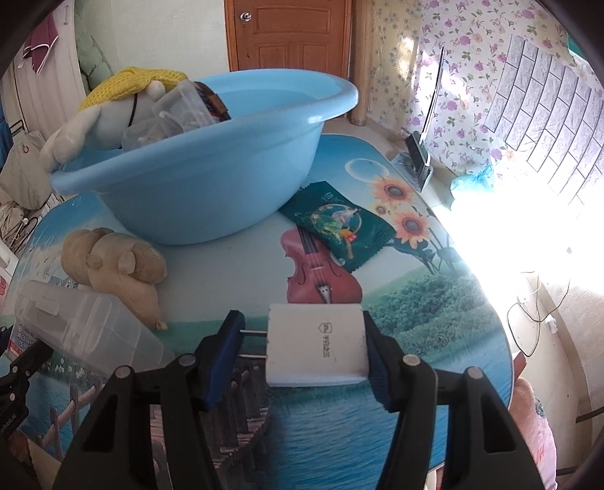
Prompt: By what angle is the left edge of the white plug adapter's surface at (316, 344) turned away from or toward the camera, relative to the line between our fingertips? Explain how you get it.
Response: Normal (right, down, forward): [0.02, -0.64, -0.77]
Line between the fingertips: [1.00, 0.00, 0.02]
Result: 0 deg

